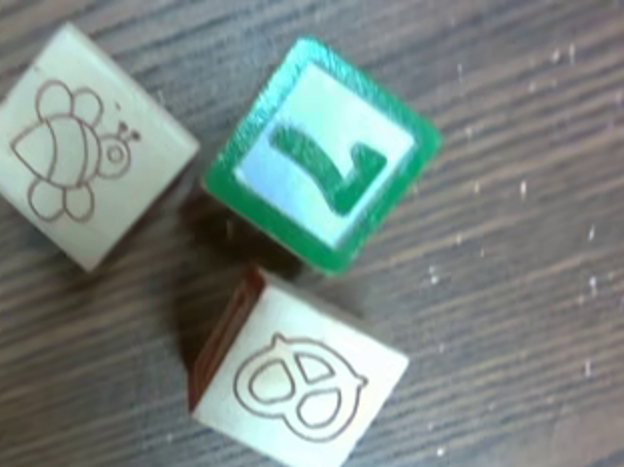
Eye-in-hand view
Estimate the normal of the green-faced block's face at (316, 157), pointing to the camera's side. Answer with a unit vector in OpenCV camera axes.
x=0.20, y=0.07, z=-0.98
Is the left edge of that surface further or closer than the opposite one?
Closer.
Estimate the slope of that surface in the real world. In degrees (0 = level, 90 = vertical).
1°.
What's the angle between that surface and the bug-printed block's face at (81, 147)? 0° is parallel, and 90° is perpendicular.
1°.
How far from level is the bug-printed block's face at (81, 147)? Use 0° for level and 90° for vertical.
1°.
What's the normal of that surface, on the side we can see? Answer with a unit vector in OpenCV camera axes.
x=0.21, y=0.08, z=-0.98
